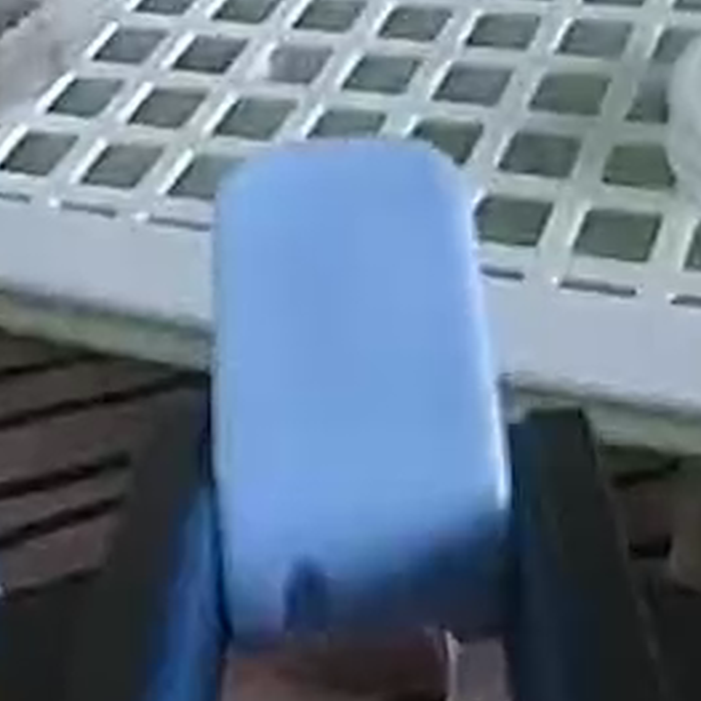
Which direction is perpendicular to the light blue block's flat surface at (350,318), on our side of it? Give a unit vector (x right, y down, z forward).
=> x=-0.07, y=-0.50, z=-0.86
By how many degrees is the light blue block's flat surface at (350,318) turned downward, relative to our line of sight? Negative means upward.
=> -31
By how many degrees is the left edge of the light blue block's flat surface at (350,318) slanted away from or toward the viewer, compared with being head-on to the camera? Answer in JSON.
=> {"direction": "away", "degrees": 5}
